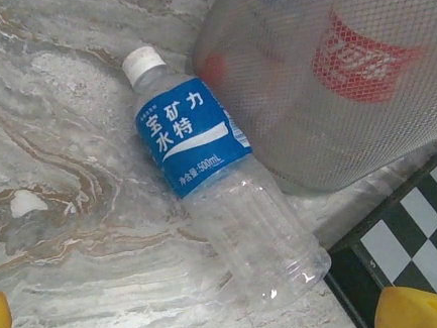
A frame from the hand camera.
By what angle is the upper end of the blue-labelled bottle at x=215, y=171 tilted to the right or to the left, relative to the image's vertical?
left by 34 degrees

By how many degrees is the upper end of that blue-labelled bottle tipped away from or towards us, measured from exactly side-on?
away by 4 degrees

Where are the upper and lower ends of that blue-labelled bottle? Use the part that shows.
x=135, y=50 and x=299, y=297

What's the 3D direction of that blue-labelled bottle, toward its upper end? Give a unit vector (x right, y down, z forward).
(-0.55, -0.83, 0.08)

